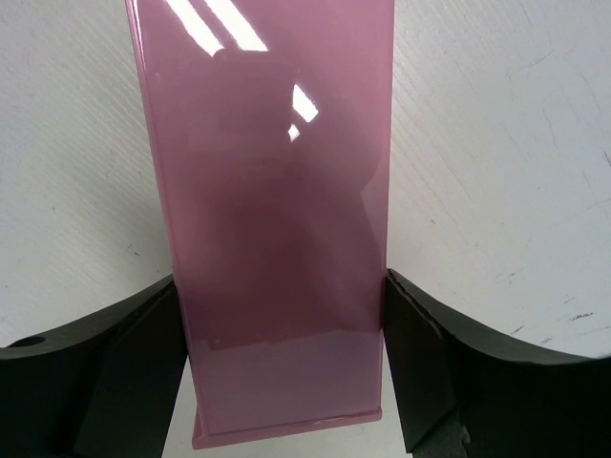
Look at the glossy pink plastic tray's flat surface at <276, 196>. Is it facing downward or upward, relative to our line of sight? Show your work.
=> Normal (right, down, forward): [0.16, 0.29, -0.94]
Result: Downward
